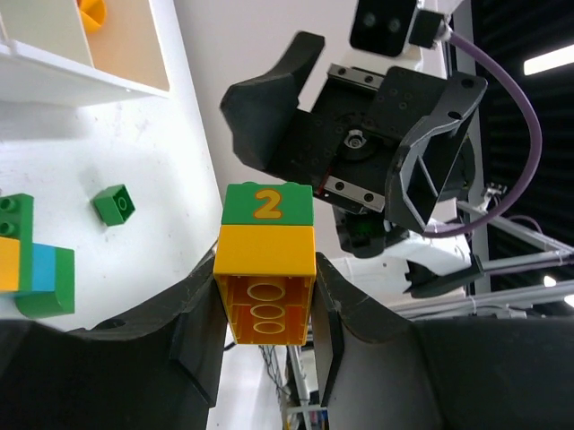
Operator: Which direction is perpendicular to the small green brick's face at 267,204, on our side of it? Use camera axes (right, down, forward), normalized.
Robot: x=0.02, y=-0.65, z=-0.76
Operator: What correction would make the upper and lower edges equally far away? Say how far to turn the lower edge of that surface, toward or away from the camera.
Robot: Turn it away from the camera by 42°.
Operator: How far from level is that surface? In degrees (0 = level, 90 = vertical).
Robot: 77°.
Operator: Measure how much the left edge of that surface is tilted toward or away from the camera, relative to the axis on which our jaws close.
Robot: Toward the camera by 2°.
